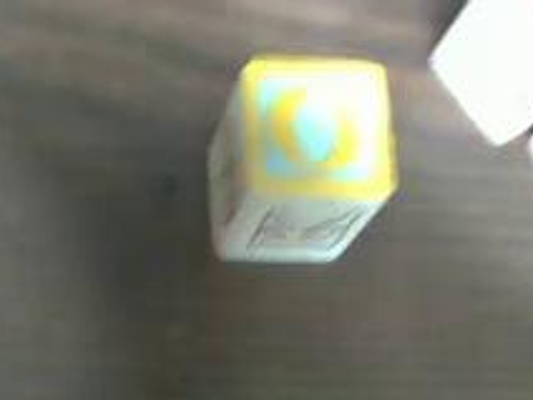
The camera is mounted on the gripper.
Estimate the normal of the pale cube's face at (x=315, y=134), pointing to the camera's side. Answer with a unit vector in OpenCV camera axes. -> (0.25, -0.43, -0.87)
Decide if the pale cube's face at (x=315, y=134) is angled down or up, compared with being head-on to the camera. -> up
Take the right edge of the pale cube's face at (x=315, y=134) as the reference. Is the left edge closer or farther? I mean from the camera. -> closer
